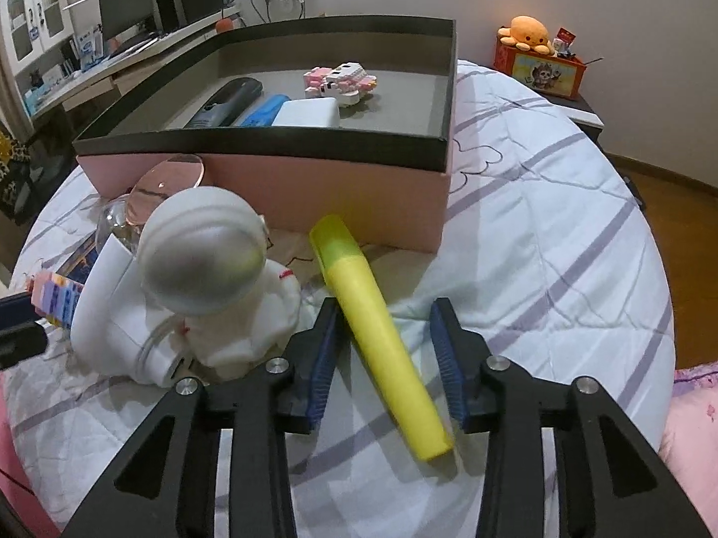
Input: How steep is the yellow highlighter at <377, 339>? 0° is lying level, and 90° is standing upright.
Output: 5 degrees
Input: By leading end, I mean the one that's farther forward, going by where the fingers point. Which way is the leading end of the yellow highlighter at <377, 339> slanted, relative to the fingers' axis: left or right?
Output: left
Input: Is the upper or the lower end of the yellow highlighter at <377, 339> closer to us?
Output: lower
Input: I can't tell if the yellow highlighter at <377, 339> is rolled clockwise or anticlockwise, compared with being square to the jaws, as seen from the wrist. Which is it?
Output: anticlockwise
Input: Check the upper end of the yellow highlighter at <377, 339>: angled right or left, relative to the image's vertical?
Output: left
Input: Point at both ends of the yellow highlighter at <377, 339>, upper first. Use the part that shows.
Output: <324, 217> and <437, 456>
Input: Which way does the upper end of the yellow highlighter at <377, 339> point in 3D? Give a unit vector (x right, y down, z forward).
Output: x=-0.37, y=-0.81, z=0.45
